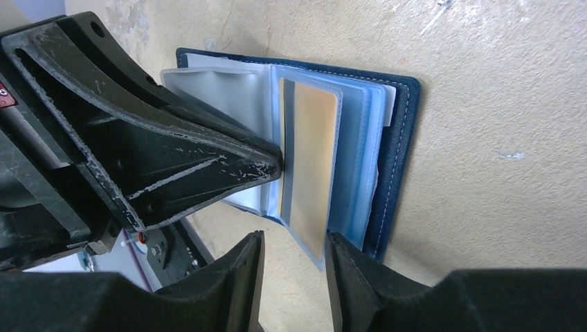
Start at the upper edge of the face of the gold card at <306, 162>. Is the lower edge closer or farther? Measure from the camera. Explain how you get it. Normal (right, down, forward): x=-0.86, y=0.19, z=-0.47
Result: farther
